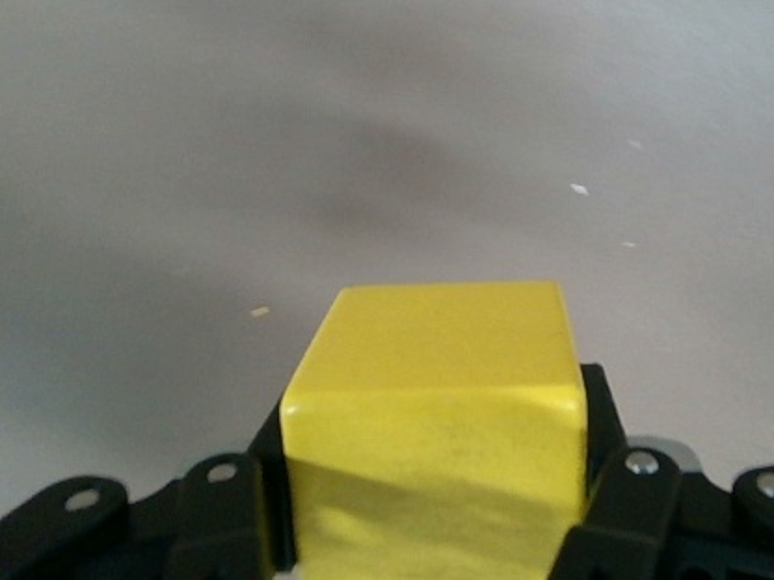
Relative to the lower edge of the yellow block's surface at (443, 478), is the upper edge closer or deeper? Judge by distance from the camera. closer
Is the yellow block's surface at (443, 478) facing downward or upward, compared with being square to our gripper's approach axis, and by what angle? down by 2°
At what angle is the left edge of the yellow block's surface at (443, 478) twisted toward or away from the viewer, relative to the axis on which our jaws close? 0°
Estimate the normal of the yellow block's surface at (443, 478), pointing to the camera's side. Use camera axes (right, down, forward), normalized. x=-0.14, y=0.35, z=-0.93
